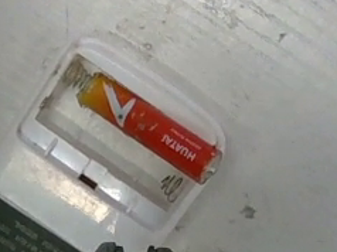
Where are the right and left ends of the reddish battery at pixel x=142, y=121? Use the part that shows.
x=214, y=170 and x=69, y=71

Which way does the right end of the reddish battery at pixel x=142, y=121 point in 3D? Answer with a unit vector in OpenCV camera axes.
(0.81, 0.55, -0.21)

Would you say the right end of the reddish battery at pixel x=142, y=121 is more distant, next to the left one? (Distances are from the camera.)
no

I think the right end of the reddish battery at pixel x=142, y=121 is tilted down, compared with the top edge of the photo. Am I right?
yes

